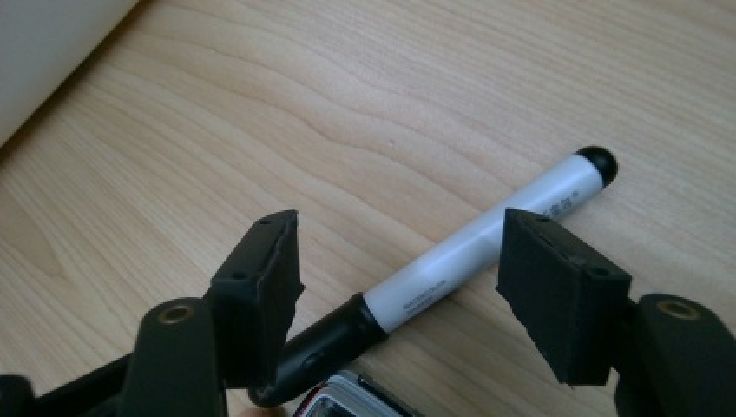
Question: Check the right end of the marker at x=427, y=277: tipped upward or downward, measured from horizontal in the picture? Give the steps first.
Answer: Ends: right x=605, y=148; left x=253, y=402
Result: Upward.

